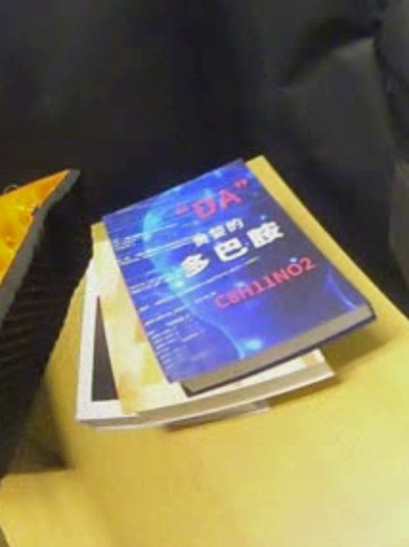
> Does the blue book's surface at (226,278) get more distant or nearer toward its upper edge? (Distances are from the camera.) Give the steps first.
Normal (right, down, forward): x=-0.37, y=-0.55, z=-0.75
Result: More distant
